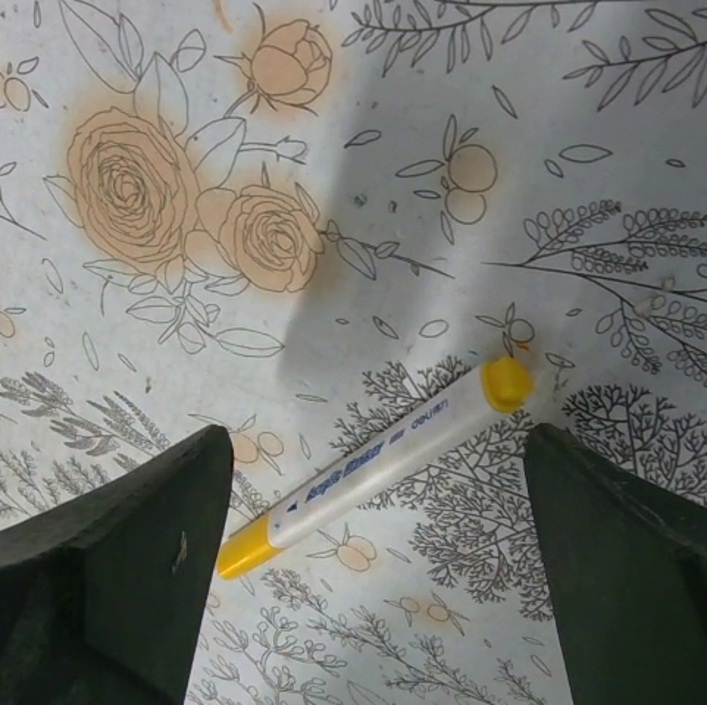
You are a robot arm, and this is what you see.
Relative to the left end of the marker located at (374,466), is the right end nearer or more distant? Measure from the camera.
nearer
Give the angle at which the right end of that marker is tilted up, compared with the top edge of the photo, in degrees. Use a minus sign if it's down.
33
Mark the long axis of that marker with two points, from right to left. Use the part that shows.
(525,369) and (215,569)
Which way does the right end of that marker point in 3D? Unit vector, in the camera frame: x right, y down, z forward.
x=0.63, y=-0.52, z=-0.57
